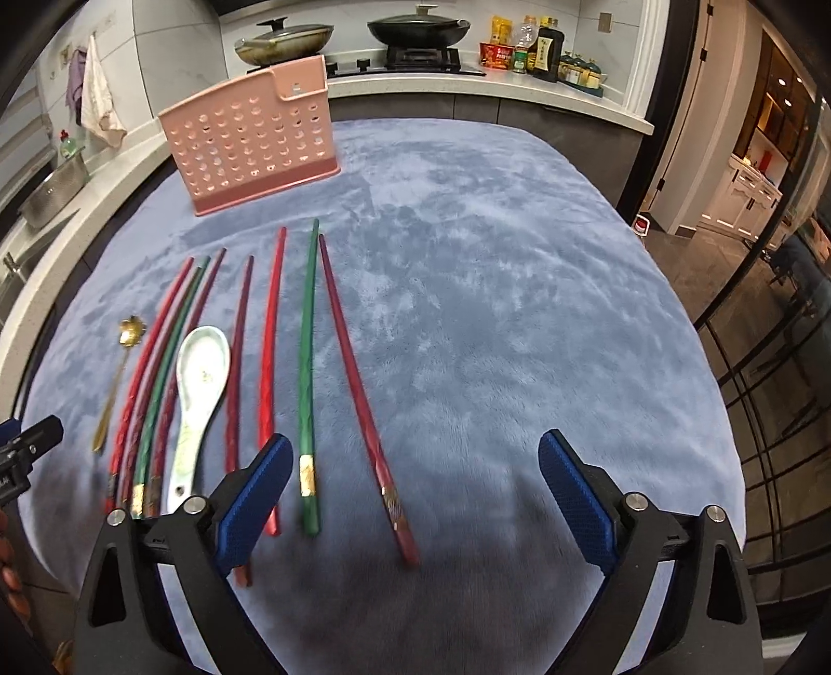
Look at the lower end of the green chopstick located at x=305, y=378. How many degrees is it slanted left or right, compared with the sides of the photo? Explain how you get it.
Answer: Ends: lower x=313, y=537; upper x=316, y=219
Result: 0 degrees
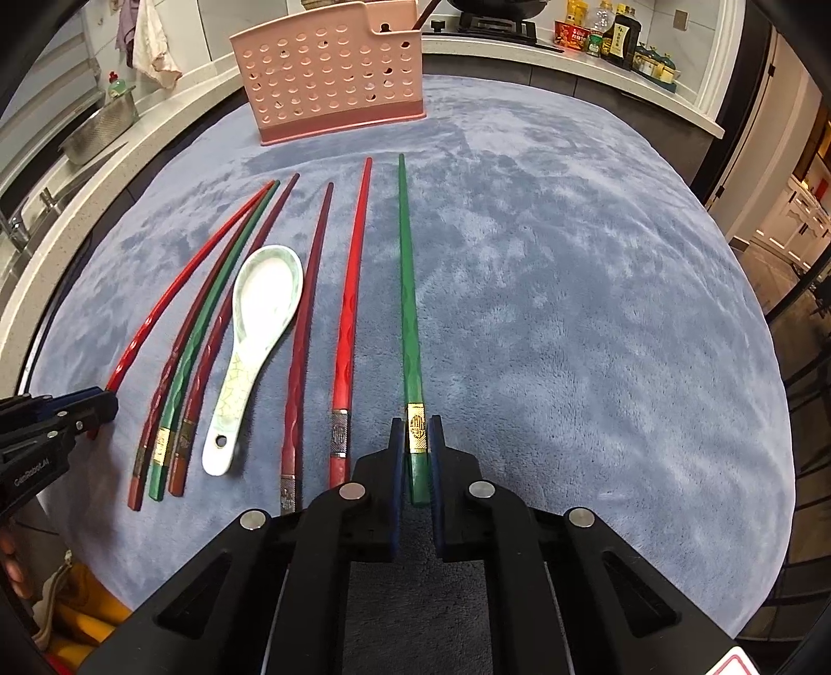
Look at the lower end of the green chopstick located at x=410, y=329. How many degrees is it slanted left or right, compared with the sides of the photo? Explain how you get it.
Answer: Ends: lower x=421, y=506; upper x=400, y=154
Result: right by 3 degrees
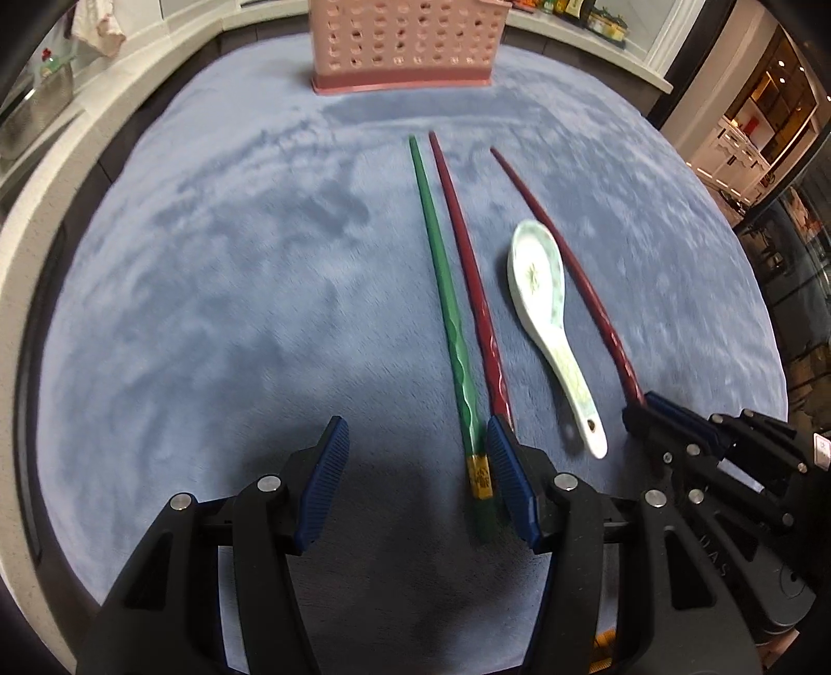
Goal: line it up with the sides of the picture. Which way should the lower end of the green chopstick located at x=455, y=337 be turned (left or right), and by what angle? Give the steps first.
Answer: Ends: lower x=487, y=541; upper x=411, y=135
Result: turn it left by 11 degrees
